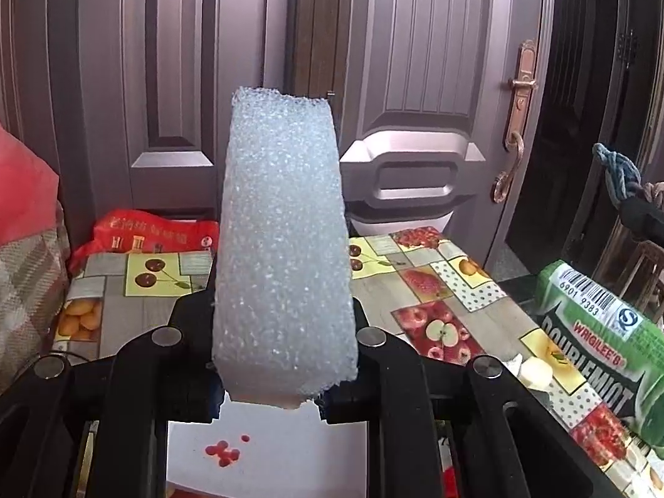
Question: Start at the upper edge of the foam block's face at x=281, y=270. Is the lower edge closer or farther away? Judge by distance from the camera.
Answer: closer

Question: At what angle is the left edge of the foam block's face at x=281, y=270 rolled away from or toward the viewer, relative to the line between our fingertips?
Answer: 0°

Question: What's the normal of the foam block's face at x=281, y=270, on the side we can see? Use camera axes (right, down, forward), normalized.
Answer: x=0.15, y=-0.49, z=-0.86

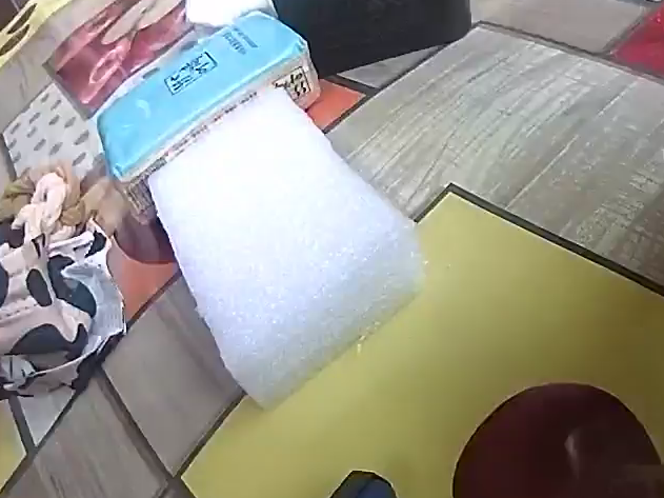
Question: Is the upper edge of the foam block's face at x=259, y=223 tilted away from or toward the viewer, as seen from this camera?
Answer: away

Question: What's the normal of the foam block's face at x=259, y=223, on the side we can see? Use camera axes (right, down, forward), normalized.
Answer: x=-0.37, y=-0.63, z=-0.69

